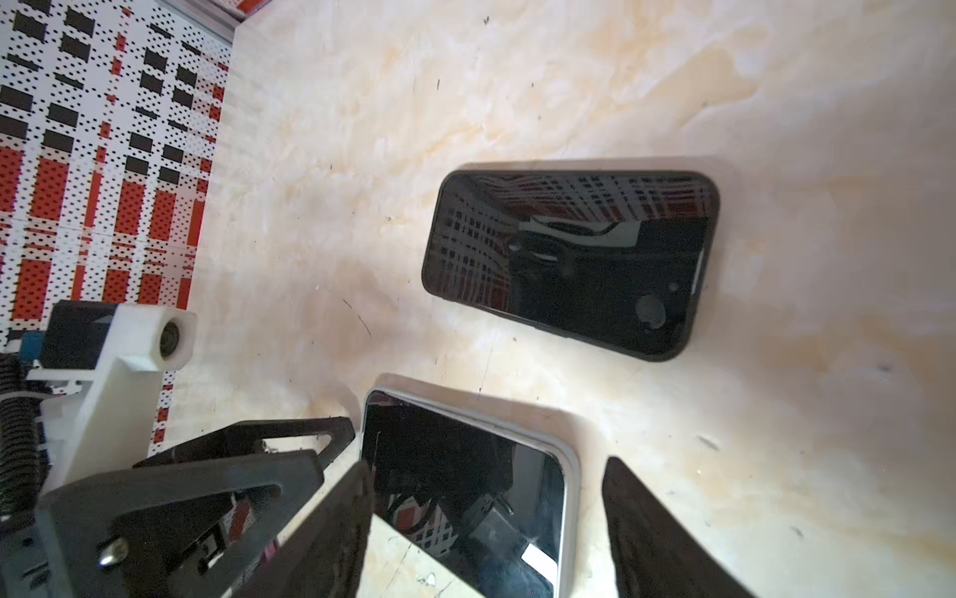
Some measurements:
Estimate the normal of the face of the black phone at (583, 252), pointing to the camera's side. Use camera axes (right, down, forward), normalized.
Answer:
[-0.59, -0.07, -0.81]
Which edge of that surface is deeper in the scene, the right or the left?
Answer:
the left edge
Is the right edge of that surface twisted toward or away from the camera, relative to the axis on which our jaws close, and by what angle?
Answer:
36° toward the camera
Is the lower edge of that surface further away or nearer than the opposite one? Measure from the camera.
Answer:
nearer
